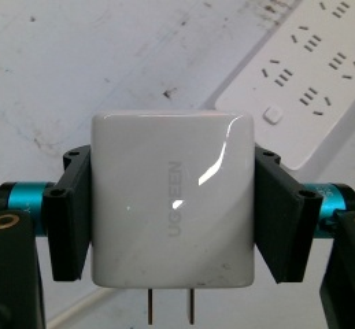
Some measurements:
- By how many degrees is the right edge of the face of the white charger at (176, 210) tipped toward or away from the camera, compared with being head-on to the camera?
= 6 deg away from the camera
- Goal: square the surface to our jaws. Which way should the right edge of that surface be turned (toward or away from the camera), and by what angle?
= turn it 1 deg away from the camera
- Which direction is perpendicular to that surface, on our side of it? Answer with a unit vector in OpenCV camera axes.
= [0.11, -0.05, -0.99]
